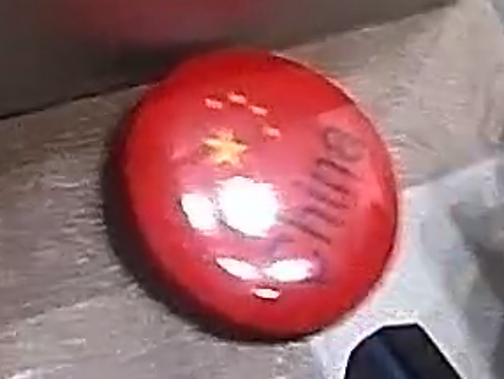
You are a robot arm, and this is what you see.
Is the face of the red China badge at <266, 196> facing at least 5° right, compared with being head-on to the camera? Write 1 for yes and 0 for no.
1
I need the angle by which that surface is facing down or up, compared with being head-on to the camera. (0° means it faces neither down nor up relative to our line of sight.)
24° up.
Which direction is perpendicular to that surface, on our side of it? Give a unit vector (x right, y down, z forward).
(0.35, -0.38, -0.86)
